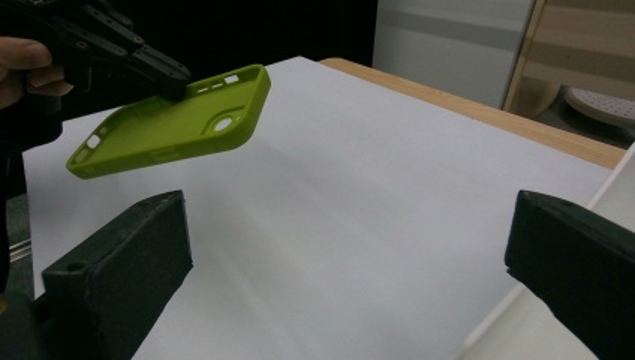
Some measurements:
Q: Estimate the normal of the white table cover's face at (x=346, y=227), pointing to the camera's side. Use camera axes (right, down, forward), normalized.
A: (-0.05, -0.80, -0.60)
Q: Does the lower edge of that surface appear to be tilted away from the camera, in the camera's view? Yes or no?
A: No
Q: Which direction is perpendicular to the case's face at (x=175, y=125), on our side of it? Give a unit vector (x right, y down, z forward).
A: (-0.34, -0.66, -0.67)
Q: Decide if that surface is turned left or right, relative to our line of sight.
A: Left
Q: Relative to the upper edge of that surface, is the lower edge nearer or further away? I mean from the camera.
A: Nearer
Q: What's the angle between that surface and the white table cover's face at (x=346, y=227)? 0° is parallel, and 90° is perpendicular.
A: 19 deg
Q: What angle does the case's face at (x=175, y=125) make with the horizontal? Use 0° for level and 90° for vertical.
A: 19 deg
